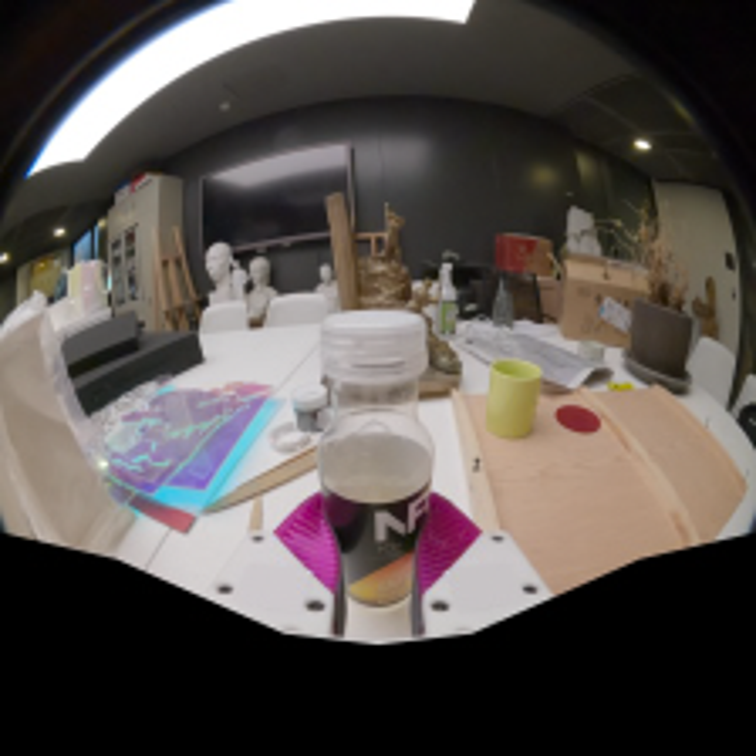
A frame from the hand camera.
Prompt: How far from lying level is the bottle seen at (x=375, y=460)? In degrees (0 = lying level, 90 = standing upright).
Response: 78°

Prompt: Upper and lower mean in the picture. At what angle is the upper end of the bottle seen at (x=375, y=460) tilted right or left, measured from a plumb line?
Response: right by 4°

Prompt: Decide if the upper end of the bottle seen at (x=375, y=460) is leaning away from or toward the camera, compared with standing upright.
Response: away from the camera

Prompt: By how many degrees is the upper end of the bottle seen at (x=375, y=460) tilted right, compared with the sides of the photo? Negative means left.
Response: 0

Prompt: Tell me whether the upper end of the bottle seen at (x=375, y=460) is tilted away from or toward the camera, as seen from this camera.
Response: toward the camera

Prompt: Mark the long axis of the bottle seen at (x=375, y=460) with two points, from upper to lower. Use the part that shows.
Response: (x=377, y=311) and (x=374, y=605)

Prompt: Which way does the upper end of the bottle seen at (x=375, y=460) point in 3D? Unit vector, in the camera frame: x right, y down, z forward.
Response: [0.01, -0.98, -0.19]

